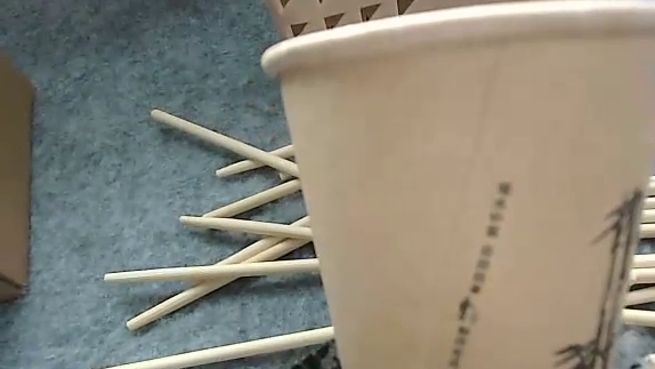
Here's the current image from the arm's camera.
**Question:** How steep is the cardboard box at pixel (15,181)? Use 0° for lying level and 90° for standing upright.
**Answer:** 1°

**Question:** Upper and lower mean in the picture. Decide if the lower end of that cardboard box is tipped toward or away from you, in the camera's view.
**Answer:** toward

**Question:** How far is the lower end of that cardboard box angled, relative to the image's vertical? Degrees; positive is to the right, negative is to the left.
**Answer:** -1

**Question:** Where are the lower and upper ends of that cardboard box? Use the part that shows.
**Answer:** (13,300) and (18,56)

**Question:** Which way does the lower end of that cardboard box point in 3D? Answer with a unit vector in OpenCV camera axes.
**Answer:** [0.26, 0.75, -0.61]

